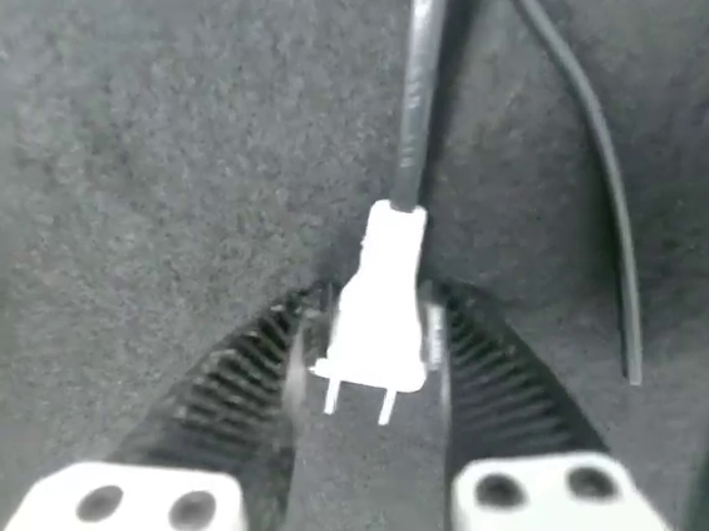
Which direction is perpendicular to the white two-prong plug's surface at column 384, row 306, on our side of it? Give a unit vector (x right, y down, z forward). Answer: (-0.17, 0.42, -0.89)
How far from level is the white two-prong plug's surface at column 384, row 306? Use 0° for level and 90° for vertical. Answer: 10°
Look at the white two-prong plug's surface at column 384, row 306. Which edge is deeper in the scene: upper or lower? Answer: The lower edge
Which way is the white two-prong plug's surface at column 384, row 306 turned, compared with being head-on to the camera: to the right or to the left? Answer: To the left
